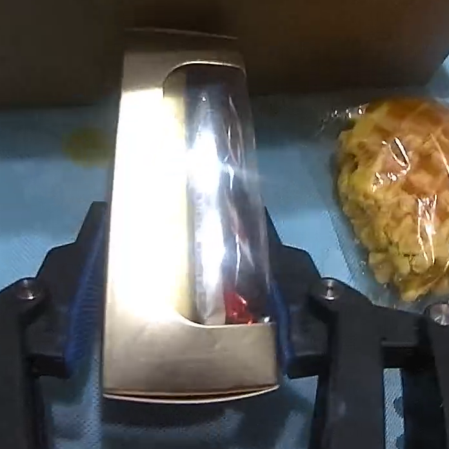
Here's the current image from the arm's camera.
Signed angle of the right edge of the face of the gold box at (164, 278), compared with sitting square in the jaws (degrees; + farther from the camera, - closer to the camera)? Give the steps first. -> Normal (right, down, forward): x=0.18, y=-0.34, z=-0.92
Line between the fingertips: x=0.99, y=-0.02, z=0.14
Result: 3
